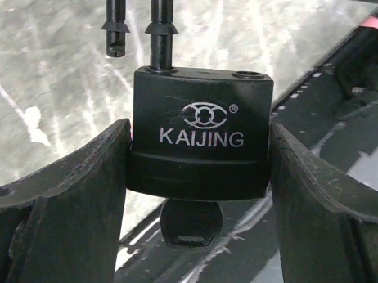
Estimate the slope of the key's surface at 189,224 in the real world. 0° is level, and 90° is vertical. 23°
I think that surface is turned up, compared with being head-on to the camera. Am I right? No
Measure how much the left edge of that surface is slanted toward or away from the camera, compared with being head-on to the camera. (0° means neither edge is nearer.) Away from the camera by 4°
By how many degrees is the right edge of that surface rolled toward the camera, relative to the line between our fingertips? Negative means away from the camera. -1
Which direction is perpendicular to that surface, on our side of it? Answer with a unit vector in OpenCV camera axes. [-0.07, 0.21, -0.98]
